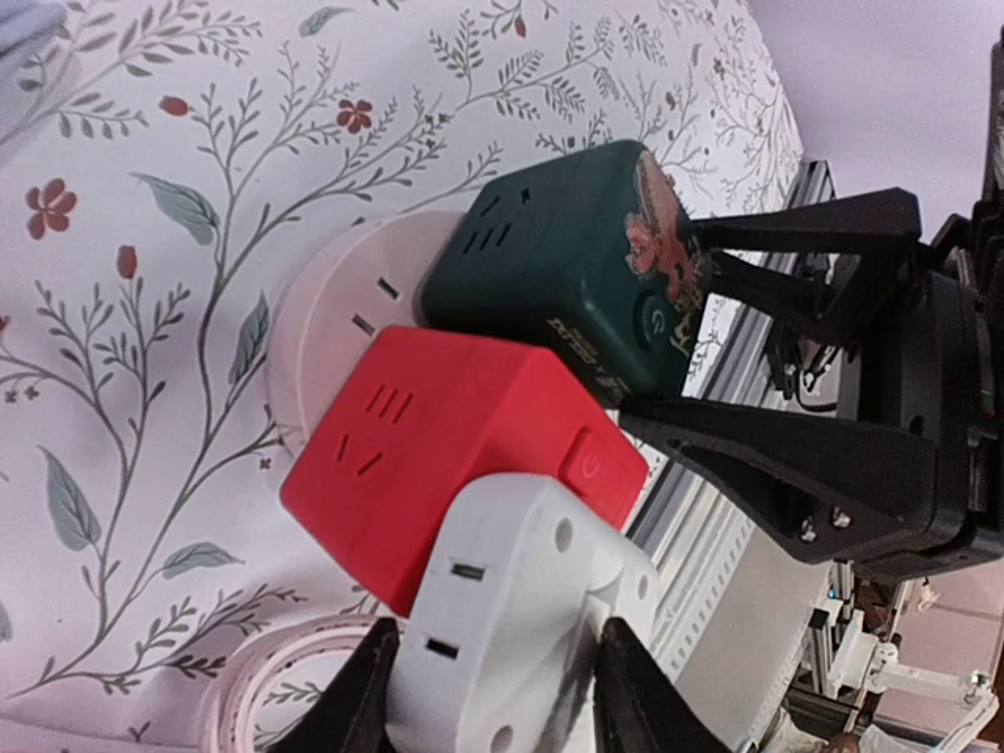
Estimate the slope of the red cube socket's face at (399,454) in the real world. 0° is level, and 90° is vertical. 84°.
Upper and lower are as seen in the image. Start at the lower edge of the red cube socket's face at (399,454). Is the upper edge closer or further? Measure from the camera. Further.
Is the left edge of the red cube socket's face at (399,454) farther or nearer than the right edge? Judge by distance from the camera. Farther.
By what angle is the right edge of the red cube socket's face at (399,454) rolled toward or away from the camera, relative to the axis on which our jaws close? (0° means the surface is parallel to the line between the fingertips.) 34° toward.
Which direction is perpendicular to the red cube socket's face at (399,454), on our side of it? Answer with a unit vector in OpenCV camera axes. x=-0.56, y=-0.51, z=-0.65
